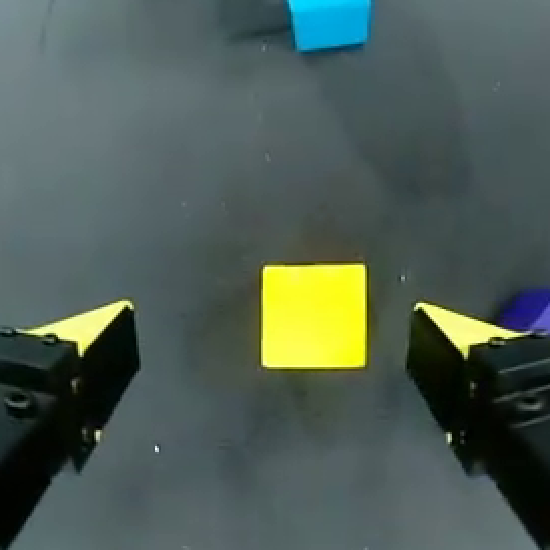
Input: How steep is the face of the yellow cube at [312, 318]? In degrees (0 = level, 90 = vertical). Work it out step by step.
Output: Normal (right, down, forward): (-0.11, -0.03, -0.99)
Up: (-0.11, -0.04, -0.99)
Result: 1°
